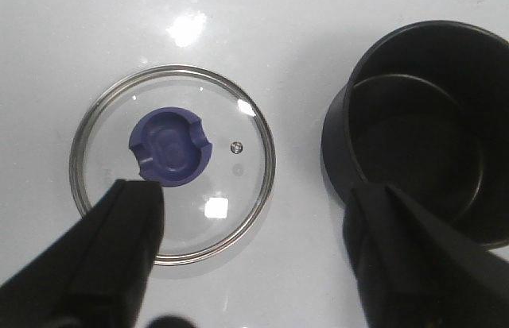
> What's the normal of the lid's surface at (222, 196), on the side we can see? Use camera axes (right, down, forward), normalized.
(0.10, -0.17, -0.98)
